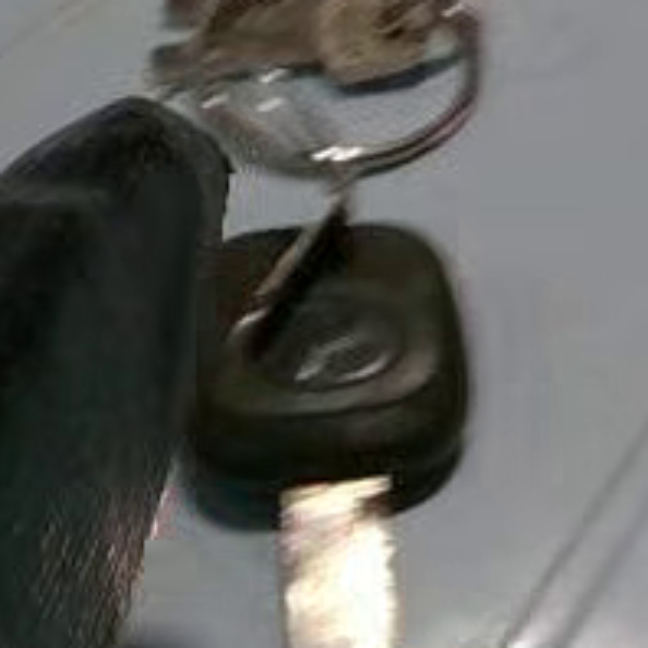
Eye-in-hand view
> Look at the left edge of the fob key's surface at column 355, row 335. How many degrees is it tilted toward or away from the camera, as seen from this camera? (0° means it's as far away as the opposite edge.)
Away from the camera by 4 deg
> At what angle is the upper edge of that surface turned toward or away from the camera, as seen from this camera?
Away from the camera by 36 deg
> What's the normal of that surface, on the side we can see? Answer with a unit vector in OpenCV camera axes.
(-0.07, -0.59, -0.80)
